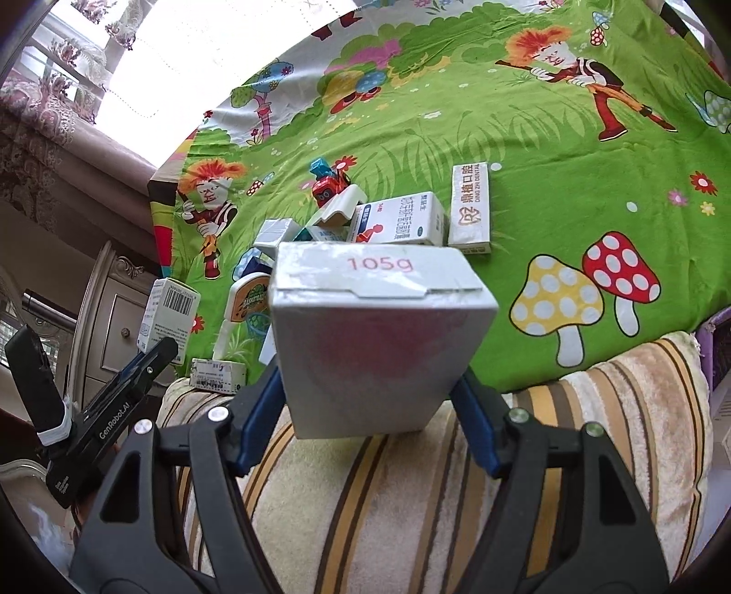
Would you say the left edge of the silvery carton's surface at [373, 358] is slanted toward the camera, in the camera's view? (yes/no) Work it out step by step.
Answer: Normal (right, down, forward): [0.11, 0.62, -0.78]
Result: yes
